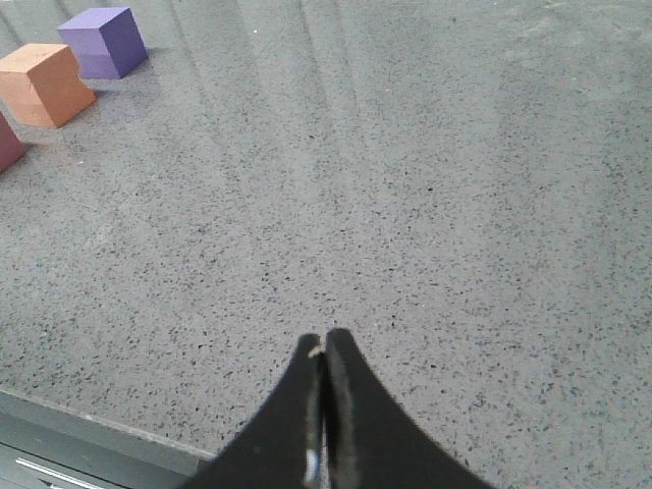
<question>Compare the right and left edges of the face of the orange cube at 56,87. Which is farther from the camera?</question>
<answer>Right</answer>
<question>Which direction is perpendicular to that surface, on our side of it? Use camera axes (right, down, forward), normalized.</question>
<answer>x=0.89, y=0.16, z=-0.42</answer>
